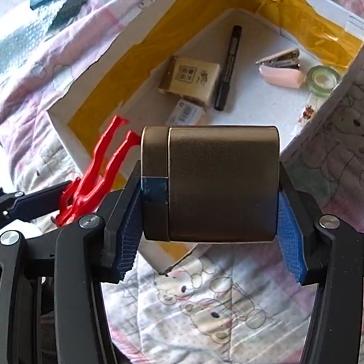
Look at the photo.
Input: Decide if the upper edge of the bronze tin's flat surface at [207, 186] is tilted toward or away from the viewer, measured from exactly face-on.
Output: toward
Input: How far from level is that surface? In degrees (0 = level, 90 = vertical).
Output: 21 deg
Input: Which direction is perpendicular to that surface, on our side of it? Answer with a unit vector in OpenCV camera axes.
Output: (-0.10, 0.18, -0.98)
